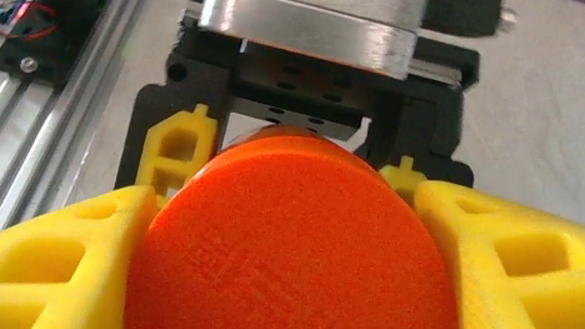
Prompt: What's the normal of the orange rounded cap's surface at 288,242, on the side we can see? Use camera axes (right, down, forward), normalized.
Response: [0.03, 0.01, -1.00]

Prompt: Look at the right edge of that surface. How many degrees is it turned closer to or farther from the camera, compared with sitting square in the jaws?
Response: Closer by 1 degree

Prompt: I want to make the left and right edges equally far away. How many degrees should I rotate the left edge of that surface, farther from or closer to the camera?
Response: Turn it farther from the camera by 1 degree

